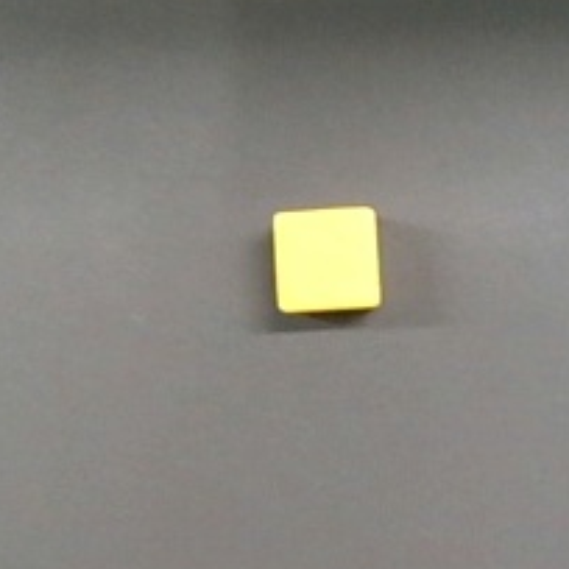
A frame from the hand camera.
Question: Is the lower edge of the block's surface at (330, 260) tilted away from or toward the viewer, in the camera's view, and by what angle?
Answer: toward the viewer by 6°

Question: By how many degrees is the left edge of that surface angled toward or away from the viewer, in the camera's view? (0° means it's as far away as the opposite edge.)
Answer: away from the viewer by 1°

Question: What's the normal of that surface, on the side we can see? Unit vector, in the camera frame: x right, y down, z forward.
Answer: [-0.06, -0.08, -1.00]

